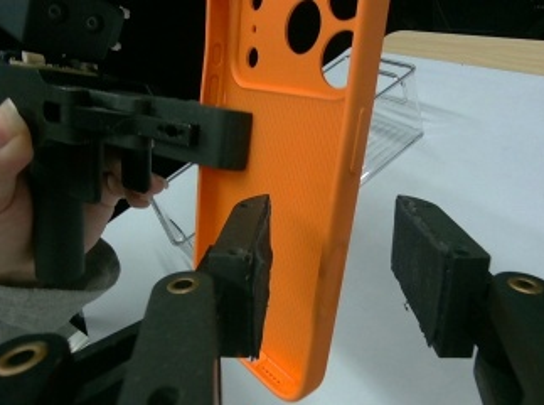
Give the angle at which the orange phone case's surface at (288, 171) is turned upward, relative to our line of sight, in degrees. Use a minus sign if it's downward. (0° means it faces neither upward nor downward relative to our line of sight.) -2
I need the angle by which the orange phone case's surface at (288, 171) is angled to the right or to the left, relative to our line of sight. 43° to the left
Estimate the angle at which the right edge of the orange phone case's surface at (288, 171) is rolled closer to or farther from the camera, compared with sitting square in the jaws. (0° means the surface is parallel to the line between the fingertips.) 41° closer to the camera
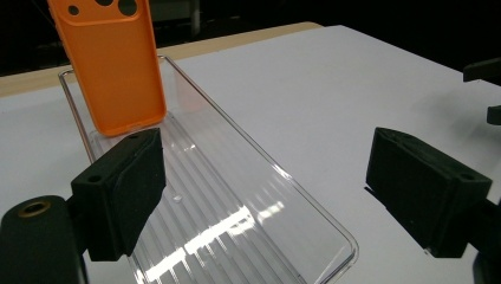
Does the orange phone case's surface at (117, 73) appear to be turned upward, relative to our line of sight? nope
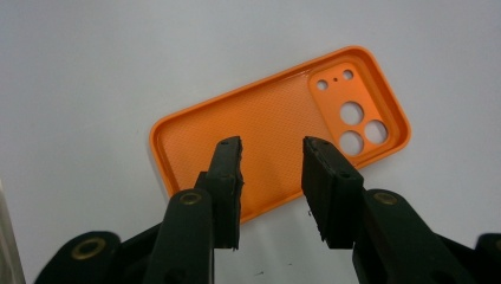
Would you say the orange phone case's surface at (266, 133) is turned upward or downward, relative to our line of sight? upward
